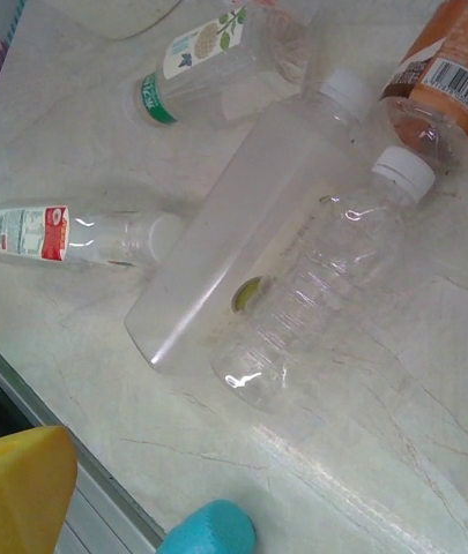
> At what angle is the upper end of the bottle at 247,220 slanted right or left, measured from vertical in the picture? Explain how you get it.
Ends: upper 357,78; lower 141,358
Result: 38 deg right.
